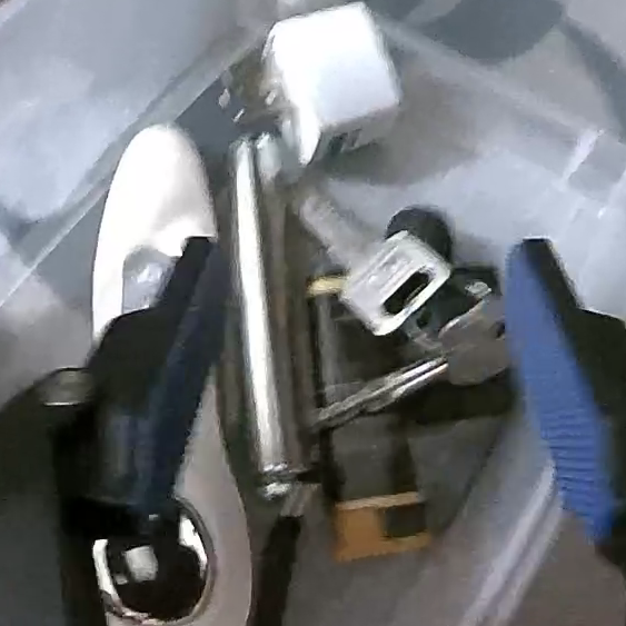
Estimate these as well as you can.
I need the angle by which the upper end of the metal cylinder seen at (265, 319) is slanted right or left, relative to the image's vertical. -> Left by 5°.
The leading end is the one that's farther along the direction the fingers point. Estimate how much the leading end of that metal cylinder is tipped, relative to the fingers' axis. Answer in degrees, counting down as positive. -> -37
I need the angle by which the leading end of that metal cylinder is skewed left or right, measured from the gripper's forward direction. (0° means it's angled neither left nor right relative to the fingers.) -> Left by 10°.
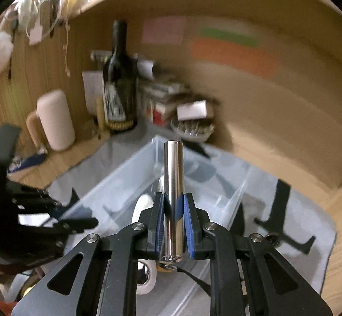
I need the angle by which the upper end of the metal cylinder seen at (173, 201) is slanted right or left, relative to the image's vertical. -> Right by 2°.
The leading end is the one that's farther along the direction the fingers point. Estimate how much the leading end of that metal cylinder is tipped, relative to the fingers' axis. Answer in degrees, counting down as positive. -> -69
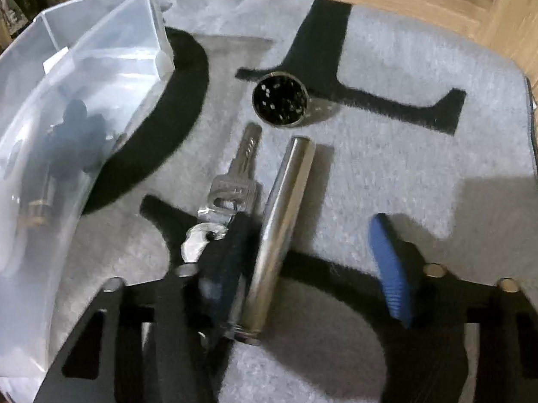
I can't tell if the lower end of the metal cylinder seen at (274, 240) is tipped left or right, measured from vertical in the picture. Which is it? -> Left.
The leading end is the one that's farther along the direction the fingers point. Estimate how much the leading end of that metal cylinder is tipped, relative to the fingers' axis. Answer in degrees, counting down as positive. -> -40
